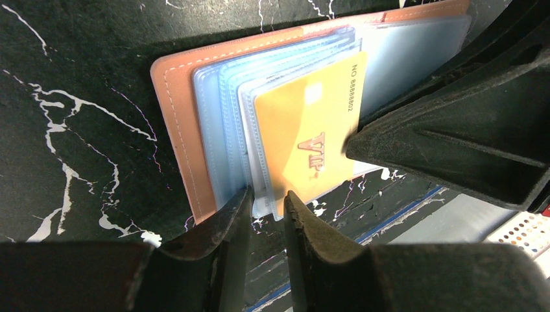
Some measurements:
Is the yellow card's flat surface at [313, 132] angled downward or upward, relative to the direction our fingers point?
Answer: Up
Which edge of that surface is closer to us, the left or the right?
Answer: Left
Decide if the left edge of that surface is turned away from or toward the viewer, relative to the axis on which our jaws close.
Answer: Toward
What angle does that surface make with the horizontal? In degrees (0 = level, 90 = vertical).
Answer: 4 degrees
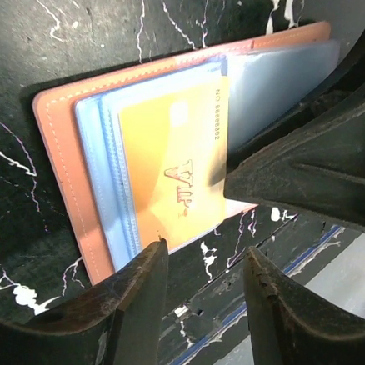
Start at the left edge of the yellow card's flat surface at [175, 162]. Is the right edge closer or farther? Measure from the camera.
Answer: Farther
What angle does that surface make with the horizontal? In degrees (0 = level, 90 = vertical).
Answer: 0 degrees
